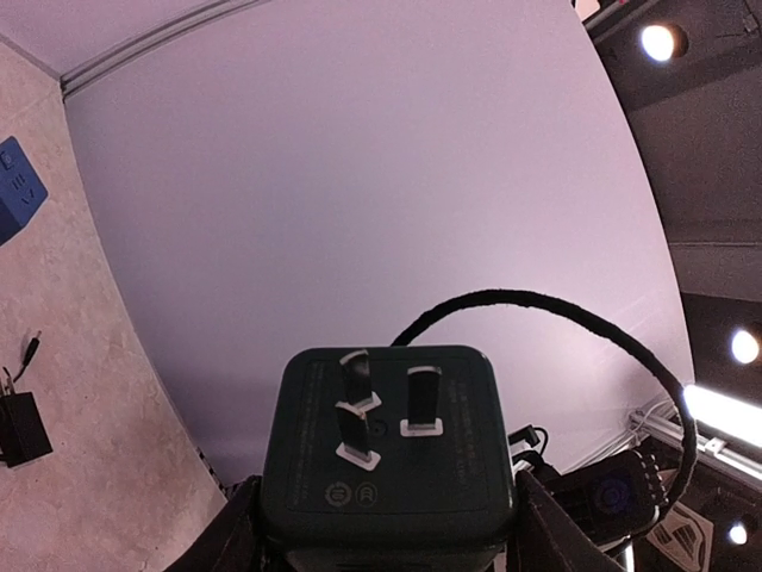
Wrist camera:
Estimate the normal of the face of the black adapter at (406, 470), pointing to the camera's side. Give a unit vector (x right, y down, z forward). [-0.03, -0.72, -0.70]
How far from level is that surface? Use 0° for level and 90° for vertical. 80 deg
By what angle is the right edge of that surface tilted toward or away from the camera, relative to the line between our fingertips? 0 deg
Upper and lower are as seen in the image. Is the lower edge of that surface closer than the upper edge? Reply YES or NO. YES
